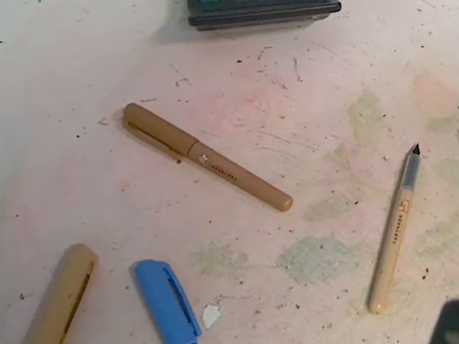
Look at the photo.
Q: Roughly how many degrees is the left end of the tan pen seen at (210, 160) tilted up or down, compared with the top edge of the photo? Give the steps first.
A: Ends: left (123, 110); right (290, 206)
Result: 30° up
